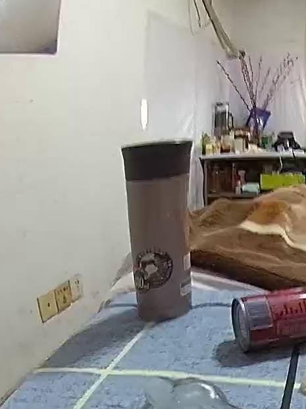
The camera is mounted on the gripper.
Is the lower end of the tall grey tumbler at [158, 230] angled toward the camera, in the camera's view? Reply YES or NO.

NO

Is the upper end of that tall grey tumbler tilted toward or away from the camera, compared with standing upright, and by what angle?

Toward the camera by 1°

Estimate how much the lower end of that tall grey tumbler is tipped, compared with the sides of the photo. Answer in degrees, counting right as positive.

5

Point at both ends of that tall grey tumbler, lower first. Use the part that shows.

[169, 320] and [152, 141]

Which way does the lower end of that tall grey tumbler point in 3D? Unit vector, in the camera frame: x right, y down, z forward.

x=0.12, y=0.99, z=0.12

